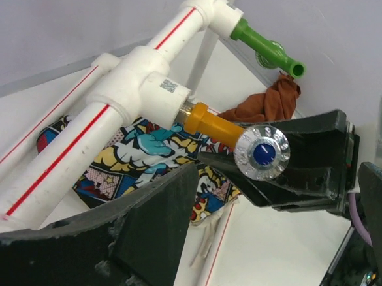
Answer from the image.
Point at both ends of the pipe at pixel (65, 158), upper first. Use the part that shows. (109, 105) and (11, 222)
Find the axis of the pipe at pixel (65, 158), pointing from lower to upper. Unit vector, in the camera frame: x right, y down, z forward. x=0.37, y=-0.77, z=0.52
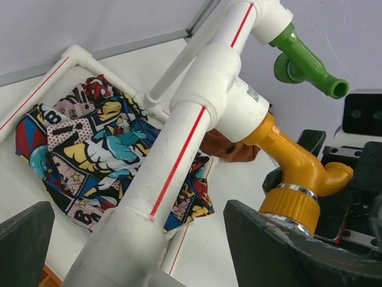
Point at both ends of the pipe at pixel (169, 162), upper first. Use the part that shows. (199, 104) and (139, 218)
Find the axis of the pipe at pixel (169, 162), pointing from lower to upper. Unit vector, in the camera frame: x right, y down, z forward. x=0.34, y=-0.68, z=0.65
